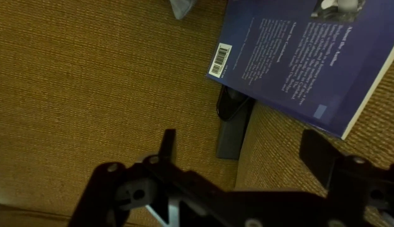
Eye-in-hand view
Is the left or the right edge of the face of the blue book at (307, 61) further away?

left

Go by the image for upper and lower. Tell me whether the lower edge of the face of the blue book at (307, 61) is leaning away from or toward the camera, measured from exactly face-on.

toward

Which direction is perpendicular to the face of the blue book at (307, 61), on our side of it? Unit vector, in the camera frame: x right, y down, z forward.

x=-0.77, y=-0.17, z=-0.61

